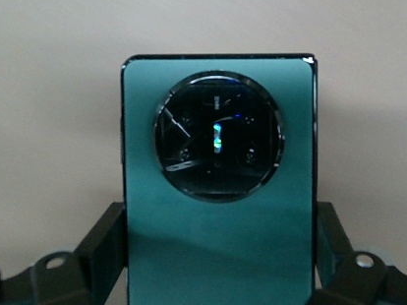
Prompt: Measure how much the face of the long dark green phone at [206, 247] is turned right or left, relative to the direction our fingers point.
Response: Right by 1 degree

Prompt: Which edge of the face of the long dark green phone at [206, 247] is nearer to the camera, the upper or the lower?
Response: The upper edge

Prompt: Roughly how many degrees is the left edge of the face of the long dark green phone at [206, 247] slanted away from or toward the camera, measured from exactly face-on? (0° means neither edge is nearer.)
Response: Away from the camera by 5 degrees

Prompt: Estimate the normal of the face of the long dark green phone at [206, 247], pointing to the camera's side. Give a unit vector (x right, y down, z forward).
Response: x=-0.09, y=0.22, z=-0.97

